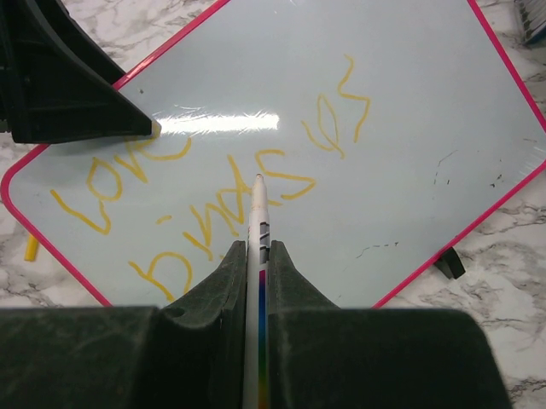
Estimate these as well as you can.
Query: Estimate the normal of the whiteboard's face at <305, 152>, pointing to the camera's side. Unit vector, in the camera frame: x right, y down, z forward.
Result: x=0.09, y=0.03, z=-1.00
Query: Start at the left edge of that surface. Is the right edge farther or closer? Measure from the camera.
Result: farther
